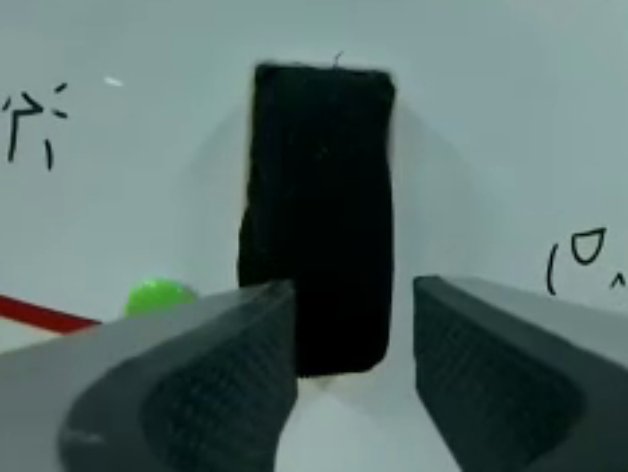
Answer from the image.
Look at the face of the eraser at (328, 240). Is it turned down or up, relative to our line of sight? down
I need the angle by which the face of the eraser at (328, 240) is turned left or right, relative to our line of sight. right by 9 degrees
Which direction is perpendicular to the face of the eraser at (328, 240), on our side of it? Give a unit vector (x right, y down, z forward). [0.11, 0.18, -0.98]
